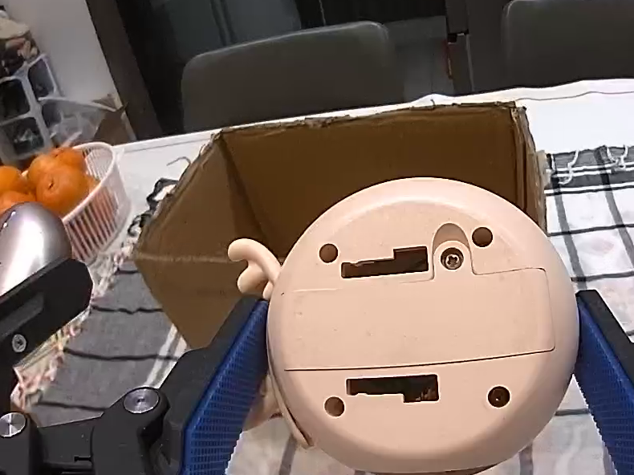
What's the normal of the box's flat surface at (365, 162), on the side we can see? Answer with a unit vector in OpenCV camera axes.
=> x=-0.26, y=0.66, z=-0.71
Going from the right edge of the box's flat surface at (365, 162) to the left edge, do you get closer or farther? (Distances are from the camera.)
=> farther
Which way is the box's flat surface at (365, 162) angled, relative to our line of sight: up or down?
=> down
